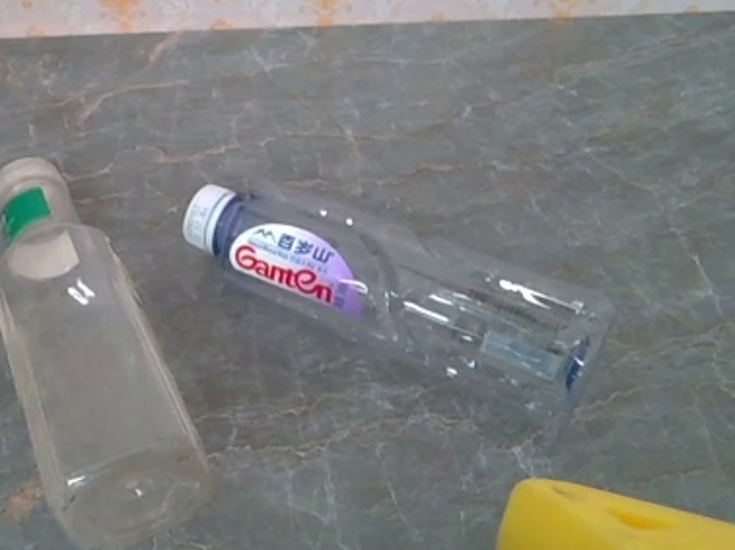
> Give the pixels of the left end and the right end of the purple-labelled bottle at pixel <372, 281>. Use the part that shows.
<187, 205> and <589, 371>
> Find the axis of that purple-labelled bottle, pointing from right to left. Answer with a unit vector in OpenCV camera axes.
x=-0.91, y=-0.38, z=0.17
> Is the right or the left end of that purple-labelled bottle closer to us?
Right.
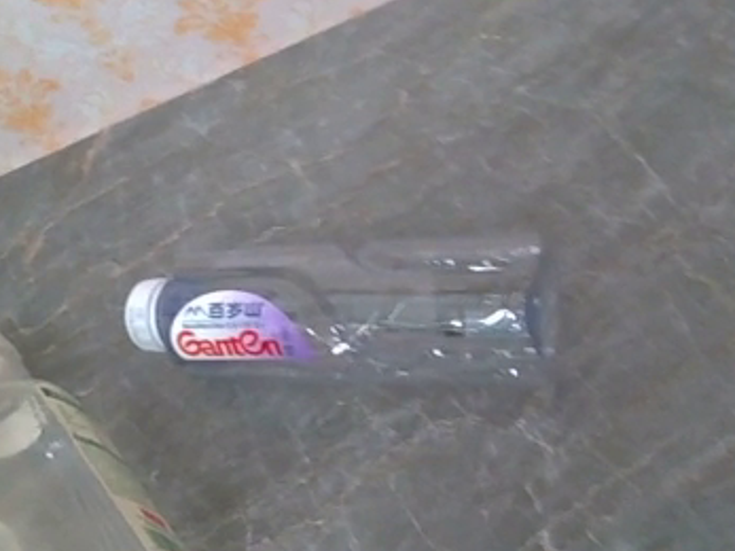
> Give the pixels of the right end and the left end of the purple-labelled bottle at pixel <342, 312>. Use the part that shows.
<553, 310> and <125, 314>
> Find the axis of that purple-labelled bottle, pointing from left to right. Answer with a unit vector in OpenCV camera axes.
x=0.95, y=-0.02, z=-0.31
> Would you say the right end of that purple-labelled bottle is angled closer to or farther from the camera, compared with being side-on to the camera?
Closer.
